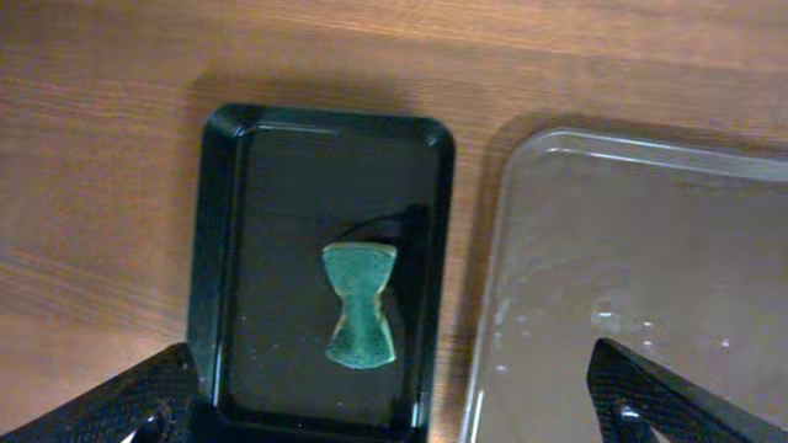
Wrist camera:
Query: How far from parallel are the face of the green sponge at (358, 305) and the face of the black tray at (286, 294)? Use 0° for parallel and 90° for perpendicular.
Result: 2°
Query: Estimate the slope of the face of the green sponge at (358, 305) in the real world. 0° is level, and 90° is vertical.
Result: 2°
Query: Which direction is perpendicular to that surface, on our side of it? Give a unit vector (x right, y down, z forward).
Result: (-0.02, 0.01, -1.00)
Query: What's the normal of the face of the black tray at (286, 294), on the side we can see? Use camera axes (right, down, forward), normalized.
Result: (-0.06, 0.01, -1.00)
